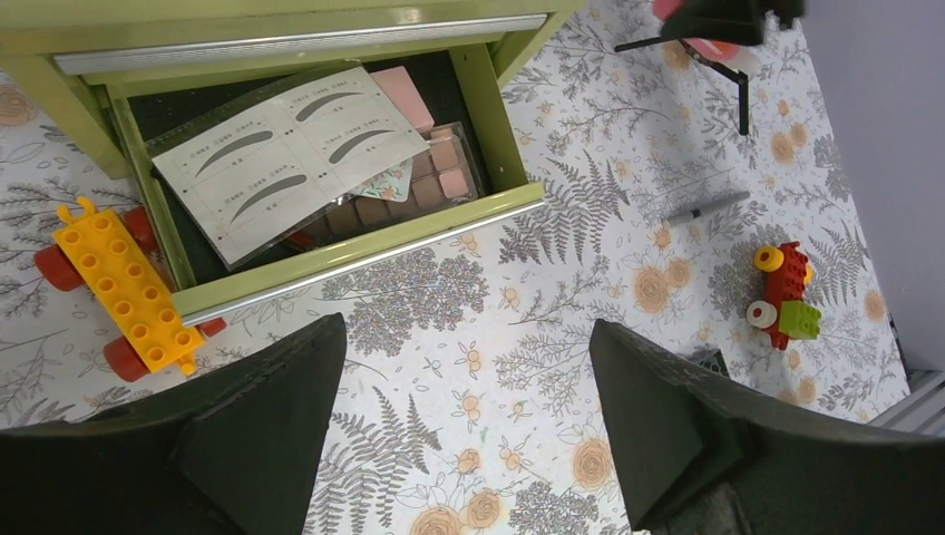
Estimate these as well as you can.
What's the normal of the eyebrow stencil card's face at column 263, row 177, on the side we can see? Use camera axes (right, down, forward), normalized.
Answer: (0.19, -0.26, -0.95)
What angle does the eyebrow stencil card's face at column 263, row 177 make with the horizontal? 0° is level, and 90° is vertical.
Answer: 13 degrees.
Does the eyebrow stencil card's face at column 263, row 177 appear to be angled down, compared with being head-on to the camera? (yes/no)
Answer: No.
